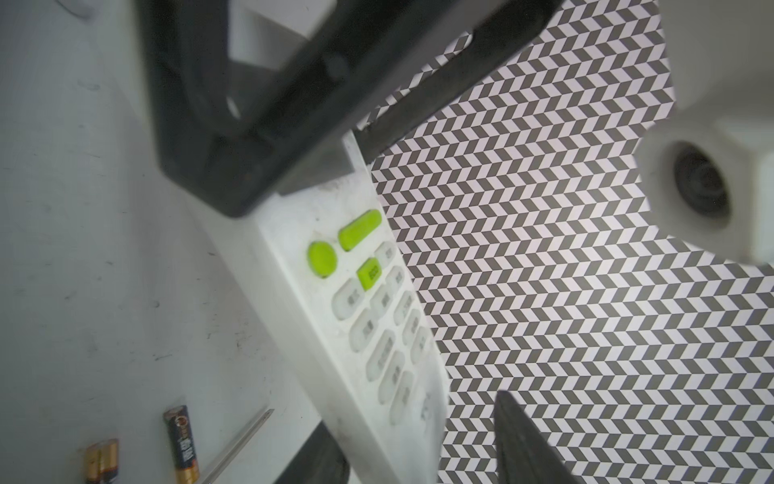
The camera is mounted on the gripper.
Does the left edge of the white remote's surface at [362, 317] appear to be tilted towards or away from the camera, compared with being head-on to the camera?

towards

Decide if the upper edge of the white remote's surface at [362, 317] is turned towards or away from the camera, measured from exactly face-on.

away

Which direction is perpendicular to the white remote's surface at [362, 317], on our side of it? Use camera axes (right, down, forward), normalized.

[0.84, -0.30, -0.46]

